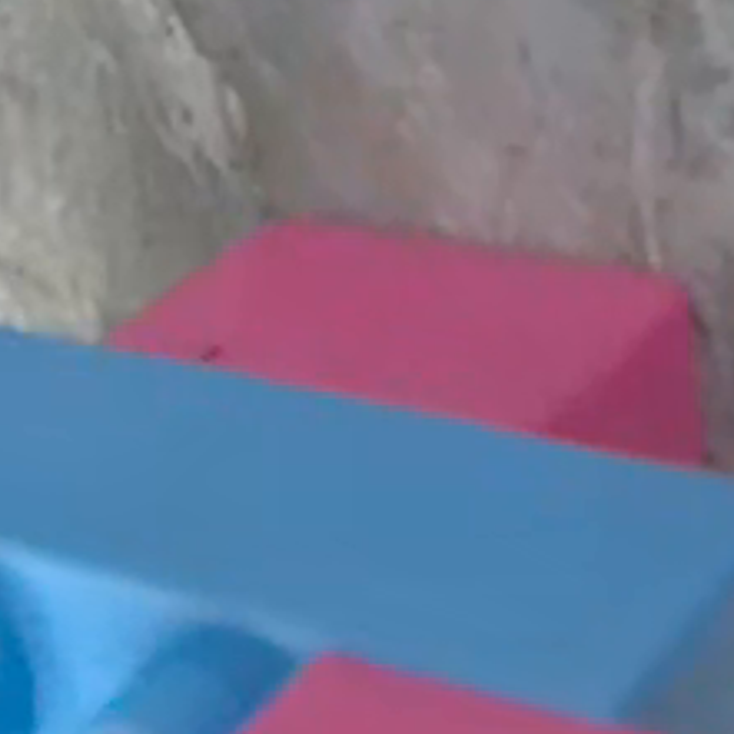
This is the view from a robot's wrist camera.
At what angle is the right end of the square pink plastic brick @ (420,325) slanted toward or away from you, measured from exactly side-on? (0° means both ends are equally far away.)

29° toward me.

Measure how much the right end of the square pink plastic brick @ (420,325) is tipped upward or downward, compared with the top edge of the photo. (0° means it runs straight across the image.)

9° downward.

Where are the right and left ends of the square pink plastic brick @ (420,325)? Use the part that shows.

(717,371) and (121,279)

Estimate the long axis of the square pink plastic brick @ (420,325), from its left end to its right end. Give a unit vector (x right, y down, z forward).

[0.86, 0.14, -0.50]

